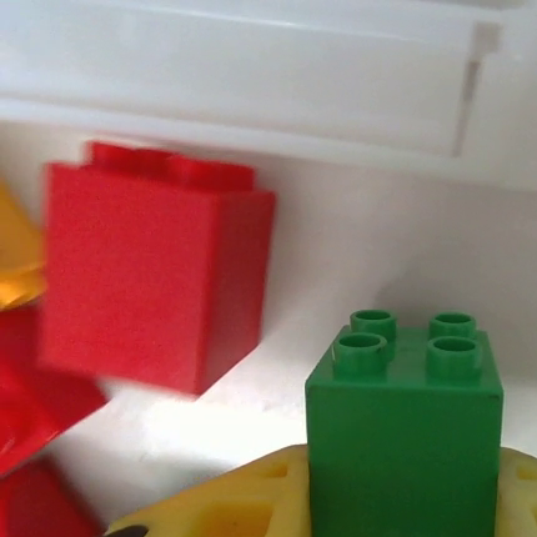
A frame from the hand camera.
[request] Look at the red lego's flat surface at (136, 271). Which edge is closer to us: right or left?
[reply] The right edge.
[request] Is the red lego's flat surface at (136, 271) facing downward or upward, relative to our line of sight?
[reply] Downward.
